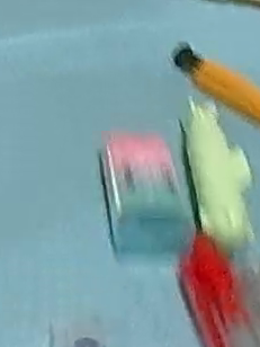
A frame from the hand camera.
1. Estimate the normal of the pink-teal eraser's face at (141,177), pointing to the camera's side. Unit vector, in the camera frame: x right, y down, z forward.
[0.14, -0.81, -0.57]
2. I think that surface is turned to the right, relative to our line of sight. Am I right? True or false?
True.
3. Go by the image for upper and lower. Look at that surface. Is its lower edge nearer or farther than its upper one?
Nearer.
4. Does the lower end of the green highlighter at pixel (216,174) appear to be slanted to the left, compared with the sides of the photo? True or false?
False.
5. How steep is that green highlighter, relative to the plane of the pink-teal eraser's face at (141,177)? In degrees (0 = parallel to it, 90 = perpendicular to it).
2°.
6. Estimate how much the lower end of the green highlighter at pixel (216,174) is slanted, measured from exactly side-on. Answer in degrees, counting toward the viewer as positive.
51
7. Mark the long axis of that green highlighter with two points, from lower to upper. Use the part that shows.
(235,251) and (194,97)
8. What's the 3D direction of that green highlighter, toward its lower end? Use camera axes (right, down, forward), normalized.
[0.07, 0.62, -0.78]
